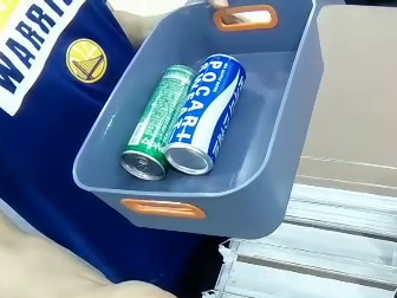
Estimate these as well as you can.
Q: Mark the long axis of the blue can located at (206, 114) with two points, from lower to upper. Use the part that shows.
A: (184, 172) and (229, 56)
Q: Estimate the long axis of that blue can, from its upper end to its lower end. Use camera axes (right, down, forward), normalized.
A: x=-0.30, y=0.84, z=-0.45
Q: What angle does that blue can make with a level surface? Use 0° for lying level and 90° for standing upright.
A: 3°
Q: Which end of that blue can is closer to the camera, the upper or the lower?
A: Lower
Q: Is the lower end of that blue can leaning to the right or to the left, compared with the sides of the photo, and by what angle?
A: Left by 21°
